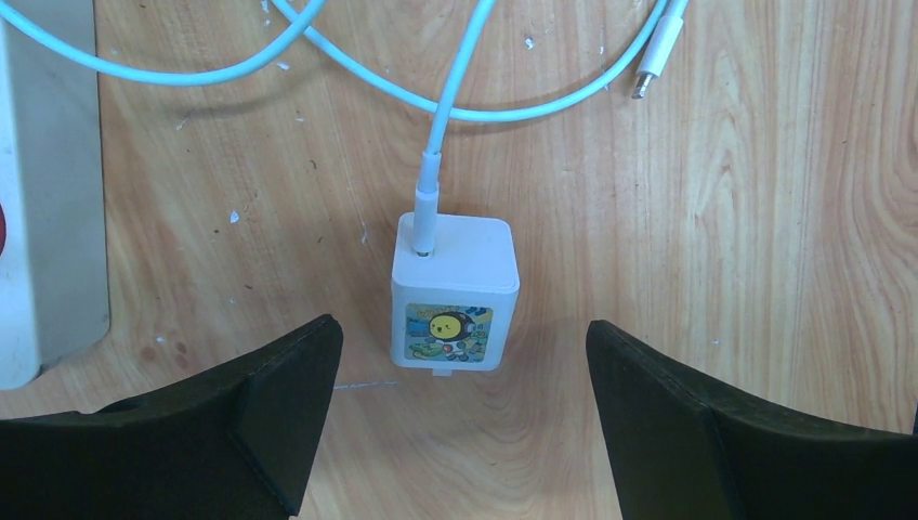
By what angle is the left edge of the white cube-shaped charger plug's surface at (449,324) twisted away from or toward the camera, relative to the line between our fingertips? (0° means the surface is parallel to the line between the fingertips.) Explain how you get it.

Normal (right, down, forward): [0.01, 0.58, -0.81]
Line between the fingertips: [1.00, 0.02, -0.03]
Result: toward the camera by 2 degrees

